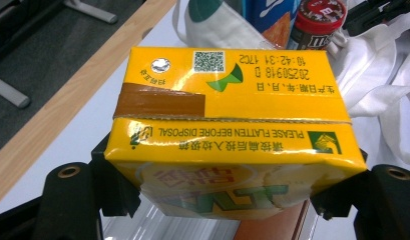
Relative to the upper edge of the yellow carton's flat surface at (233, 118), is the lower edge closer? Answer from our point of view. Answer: Yes.
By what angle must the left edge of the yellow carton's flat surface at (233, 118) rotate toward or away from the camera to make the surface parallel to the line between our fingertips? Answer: Turn it toward the camera by 2 degrees.
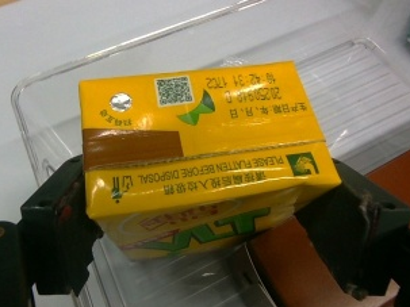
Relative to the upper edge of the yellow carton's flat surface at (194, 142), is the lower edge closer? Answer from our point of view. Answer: Yes.
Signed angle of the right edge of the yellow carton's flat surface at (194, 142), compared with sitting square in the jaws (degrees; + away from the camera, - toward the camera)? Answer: 2
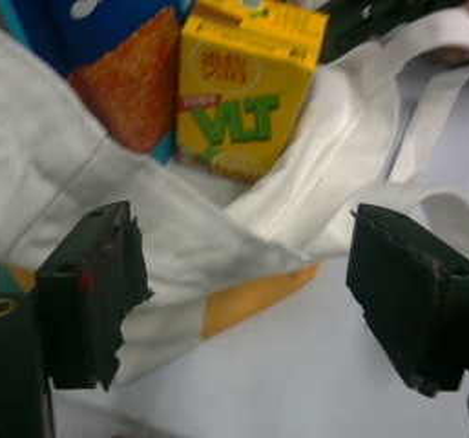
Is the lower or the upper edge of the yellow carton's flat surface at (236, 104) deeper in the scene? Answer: Lower.
